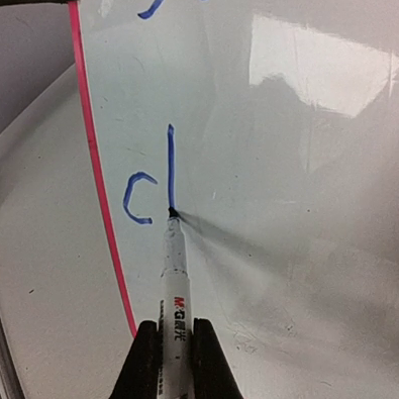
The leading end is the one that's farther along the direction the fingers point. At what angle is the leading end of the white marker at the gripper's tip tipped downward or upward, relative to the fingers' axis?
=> 1 deg upward
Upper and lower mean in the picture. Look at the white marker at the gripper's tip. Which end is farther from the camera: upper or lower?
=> The upper end
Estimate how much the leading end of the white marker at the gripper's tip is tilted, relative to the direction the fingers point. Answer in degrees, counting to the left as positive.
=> 1
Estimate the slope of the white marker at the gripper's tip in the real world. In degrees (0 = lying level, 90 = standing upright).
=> 22 deg
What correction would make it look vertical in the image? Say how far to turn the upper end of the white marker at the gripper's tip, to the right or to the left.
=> Turn it 1 deg to the right
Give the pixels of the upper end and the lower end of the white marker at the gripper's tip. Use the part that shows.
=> (x=174, y=208) and (x=177, y=398)
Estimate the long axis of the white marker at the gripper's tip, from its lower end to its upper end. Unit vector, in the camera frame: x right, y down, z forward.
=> (-0.07, -0.56, 0.82)
